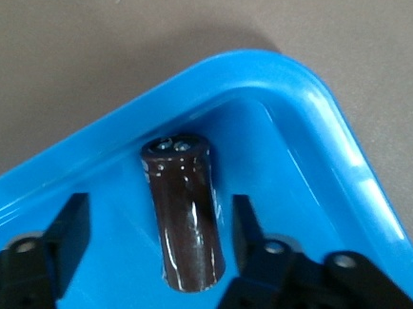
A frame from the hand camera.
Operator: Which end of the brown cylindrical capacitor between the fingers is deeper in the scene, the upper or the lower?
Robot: lower
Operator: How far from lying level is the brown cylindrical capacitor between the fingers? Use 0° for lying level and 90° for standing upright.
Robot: 2°
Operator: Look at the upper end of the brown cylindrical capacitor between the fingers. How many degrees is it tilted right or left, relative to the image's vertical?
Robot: 9° left
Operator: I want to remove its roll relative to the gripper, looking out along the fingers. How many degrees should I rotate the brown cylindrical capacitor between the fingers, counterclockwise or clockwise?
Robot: turn it 7° clockwise
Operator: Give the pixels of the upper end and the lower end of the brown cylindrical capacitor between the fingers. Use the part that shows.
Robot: [172, 136] and [197, 291]
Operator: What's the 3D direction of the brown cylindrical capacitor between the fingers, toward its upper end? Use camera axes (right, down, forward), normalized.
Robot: [-0.13, -0.93, -0.33]
